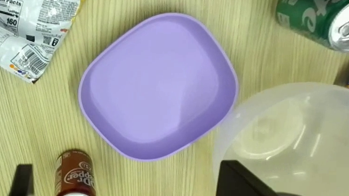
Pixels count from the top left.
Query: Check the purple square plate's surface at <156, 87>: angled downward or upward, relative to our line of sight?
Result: downward
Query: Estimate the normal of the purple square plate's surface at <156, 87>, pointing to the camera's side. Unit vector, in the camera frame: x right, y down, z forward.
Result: x=0.27, y=0.40, z=-0.87
